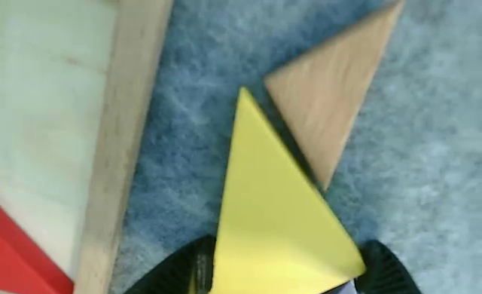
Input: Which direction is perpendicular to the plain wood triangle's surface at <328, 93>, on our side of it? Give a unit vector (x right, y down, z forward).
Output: (-0.09, 0.37, -0.92)
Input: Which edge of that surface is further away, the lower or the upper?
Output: the lower edge
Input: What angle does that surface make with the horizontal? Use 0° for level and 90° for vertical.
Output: 4 deg
